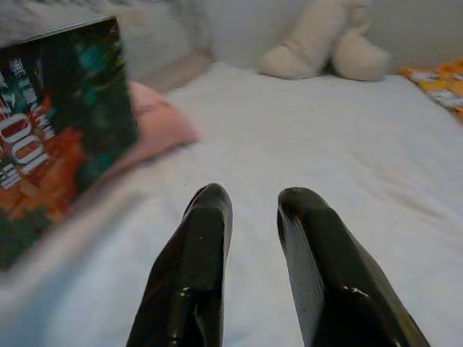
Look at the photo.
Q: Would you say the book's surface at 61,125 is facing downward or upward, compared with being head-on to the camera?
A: down
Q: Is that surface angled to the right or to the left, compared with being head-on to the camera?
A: right
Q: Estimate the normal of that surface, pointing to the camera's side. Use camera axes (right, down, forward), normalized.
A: (0.94, 0.29, -0.21)
